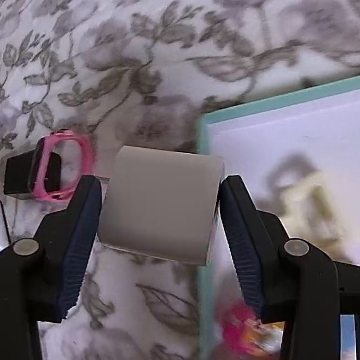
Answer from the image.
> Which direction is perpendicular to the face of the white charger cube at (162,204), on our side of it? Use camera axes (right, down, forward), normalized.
(-0.14, -0.16, -0.98)
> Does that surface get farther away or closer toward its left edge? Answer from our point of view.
Farther away
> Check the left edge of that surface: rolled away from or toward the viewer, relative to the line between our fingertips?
Away
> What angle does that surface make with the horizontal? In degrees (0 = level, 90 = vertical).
14 degrees
